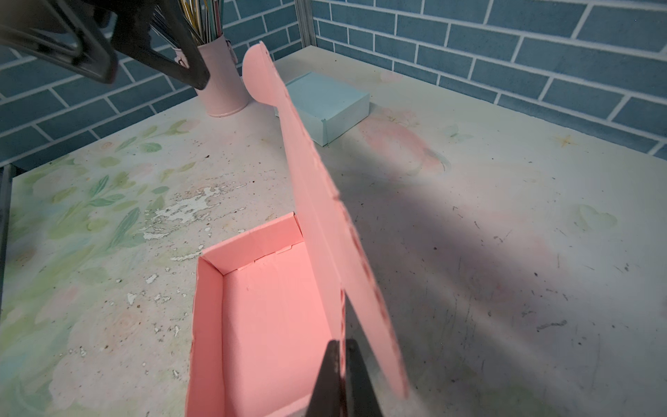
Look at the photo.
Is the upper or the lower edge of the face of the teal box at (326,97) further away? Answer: the upper edge
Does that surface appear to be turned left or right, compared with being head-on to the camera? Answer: left
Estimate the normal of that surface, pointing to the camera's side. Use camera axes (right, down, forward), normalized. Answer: (-0.11, -0.64, -0.76)
